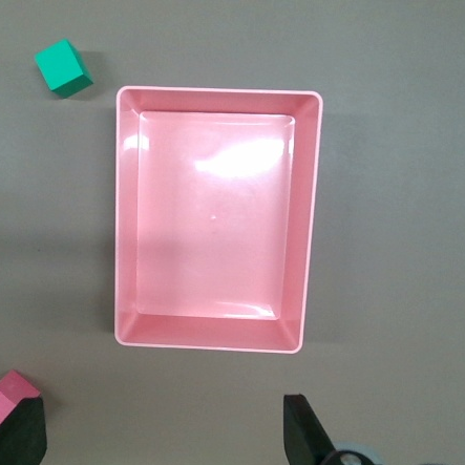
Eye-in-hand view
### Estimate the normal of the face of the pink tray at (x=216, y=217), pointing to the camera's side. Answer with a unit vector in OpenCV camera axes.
x=0.04, y=0.13, z=-0.99

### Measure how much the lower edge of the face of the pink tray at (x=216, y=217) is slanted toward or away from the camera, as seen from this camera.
Away by 5 deg

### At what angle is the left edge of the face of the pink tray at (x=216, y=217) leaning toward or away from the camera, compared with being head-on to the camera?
0 deg

